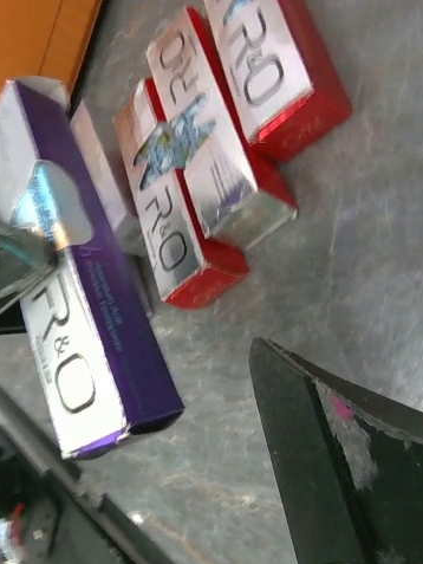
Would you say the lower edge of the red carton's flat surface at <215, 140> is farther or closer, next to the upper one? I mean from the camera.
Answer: Closer
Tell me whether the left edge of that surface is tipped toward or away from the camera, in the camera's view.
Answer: Away from the camera
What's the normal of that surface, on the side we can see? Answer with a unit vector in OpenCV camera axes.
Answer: x=-0.69, y=-0.18, z=-0.70
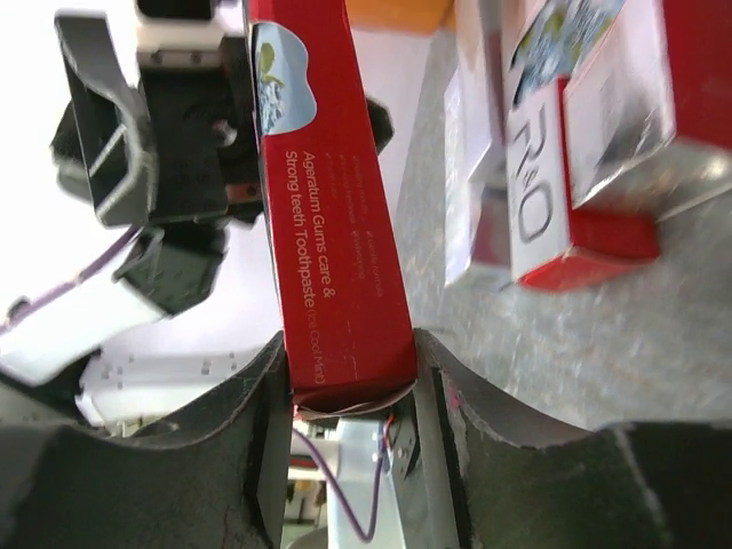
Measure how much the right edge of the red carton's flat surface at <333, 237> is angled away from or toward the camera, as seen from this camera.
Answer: 6° away from the camera
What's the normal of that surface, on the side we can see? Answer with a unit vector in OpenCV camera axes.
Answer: x=0.16, y=-0.34, z=-0.93
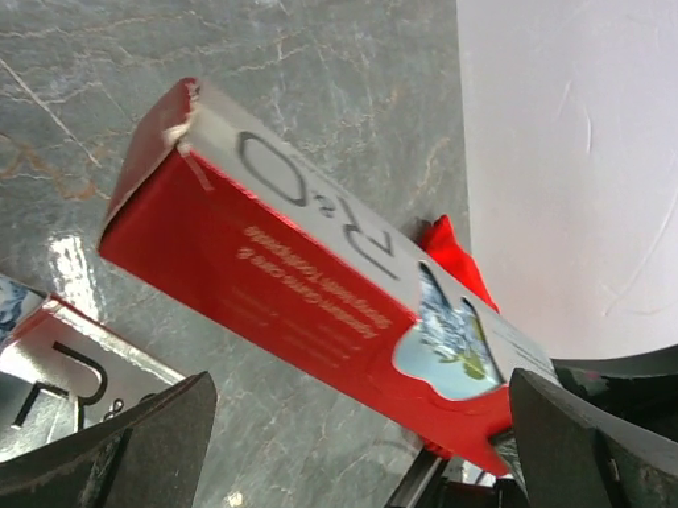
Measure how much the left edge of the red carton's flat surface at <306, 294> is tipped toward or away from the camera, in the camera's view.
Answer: 4° toward the camera
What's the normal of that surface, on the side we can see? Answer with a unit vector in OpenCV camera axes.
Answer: x=0.10, y=0.60, z=-0.79
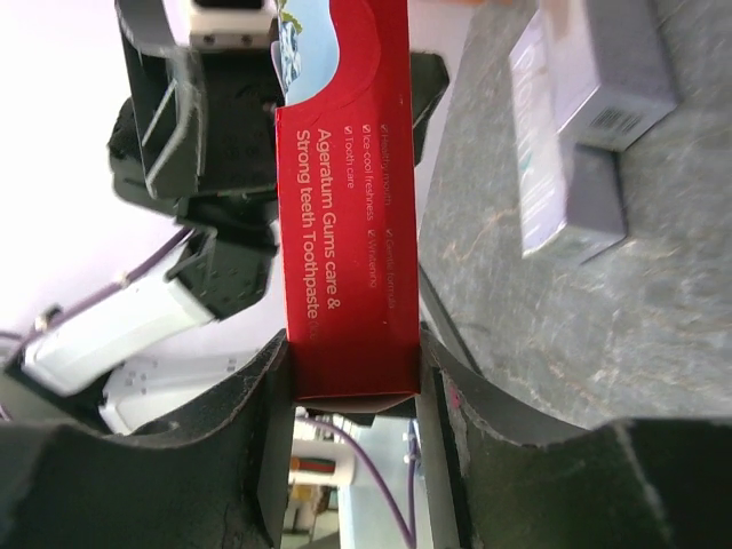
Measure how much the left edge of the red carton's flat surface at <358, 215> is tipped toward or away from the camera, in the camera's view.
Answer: 1° away from the camera
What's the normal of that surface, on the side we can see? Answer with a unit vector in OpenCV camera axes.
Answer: x=0.00, y=0.03, z=-1.00
